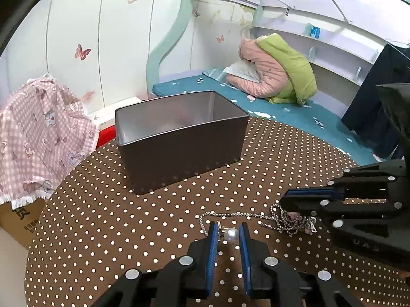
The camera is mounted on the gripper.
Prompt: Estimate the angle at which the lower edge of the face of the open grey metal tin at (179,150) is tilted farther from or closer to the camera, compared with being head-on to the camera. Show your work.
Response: Normal (right, down, forward): (0.45, 0.57, -0.69)
Result: 37° farther

